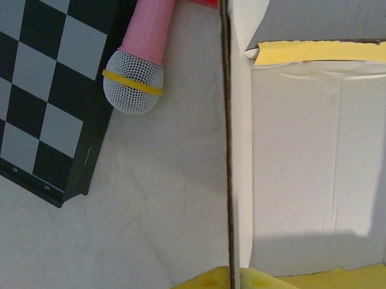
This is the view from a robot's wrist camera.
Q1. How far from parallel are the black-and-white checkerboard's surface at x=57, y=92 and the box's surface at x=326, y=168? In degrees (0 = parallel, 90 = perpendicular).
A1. 10°

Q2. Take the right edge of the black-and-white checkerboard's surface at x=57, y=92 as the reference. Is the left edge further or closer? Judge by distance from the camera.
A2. further

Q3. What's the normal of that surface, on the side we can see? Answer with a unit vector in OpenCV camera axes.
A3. (-0.33, 0.17, -0.93)

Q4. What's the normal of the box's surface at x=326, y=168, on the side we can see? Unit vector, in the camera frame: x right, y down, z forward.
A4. (-0.16, 0.17, -0.97)

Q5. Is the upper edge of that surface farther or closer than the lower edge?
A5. closer

